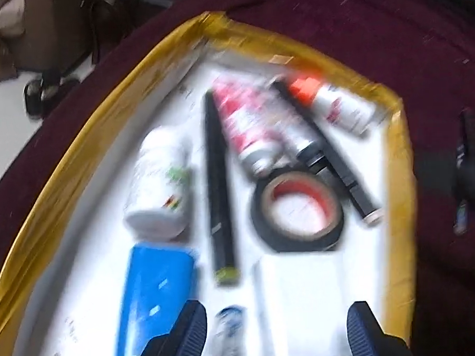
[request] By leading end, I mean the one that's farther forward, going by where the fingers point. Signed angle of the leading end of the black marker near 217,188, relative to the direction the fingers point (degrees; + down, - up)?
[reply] -49
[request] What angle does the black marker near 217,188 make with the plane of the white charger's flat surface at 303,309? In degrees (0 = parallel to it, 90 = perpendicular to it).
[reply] 1°
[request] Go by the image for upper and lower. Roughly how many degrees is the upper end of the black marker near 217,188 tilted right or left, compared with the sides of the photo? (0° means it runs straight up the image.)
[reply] 5° left
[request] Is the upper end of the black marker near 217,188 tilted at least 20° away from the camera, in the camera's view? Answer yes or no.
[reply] yes
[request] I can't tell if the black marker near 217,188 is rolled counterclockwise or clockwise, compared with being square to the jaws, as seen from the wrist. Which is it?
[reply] counterclockwise
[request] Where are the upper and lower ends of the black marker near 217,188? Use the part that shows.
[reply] 210,91 and 228,286
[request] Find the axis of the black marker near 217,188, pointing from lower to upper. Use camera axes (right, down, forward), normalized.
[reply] [-0.11, -0.82, 0.56]
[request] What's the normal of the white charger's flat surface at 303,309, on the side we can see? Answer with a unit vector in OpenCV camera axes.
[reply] [0.14, -0.59, -0.80]
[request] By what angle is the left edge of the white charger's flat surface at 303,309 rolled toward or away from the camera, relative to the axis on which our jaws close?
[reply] 13° toward the camera
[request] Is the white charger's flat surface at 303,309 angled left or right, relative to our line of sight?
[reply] right
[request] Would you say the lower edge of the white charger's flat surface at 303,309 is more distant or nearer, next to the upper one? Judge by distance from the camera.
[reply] nearer
